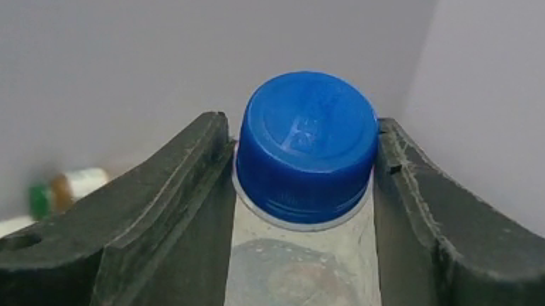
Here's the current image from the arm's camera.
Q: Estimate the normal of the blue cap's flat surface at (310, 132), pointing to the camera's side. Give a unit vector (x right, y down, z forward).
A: (0.06, -0.61, -0.79)
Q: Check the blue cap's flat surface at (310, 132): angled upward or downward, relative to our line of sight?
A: Up.
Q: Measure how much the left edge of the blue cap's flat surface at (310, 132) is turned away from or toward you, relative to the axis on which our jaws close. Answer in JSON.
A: {"direction": "toward", "degrees": 7}
